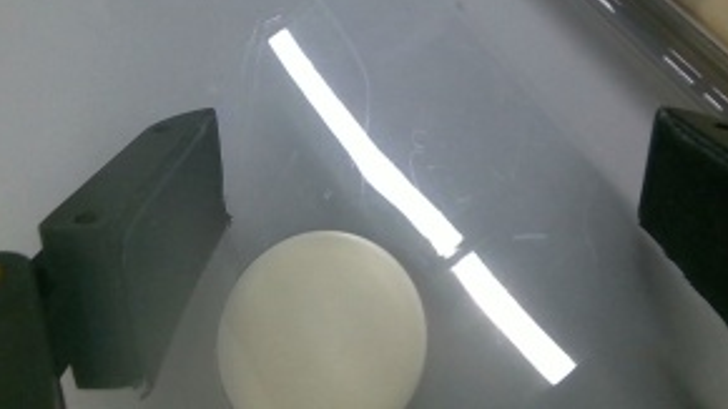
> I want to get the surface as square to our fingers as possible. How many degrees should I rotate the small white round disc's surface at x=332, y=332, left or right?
Turn it 2 degrees right.
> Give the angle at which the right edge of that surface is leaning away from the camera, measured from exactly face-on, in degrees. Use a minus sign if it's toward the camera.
-6
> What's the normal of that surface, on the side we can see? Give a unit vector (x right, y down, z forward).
x=-0.05, y=-0.27, z=-0.96
